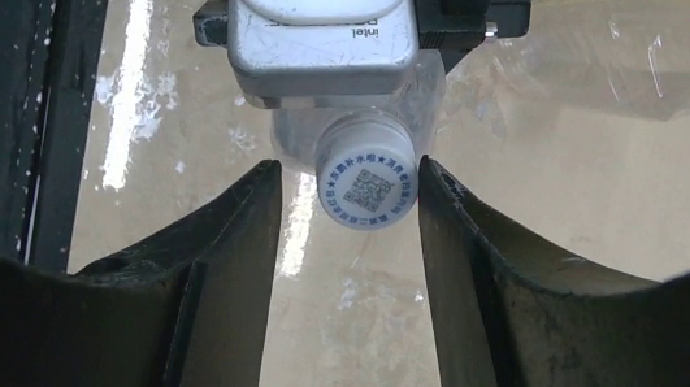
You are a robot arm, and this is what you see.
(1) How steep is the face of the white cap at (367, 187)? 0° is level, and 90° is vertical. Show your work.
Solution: Normal (right, down, forward): [0.04, 0.61, -0.79]
Up: [0.18, 0.28, -0.94]
Result: 22 degrees
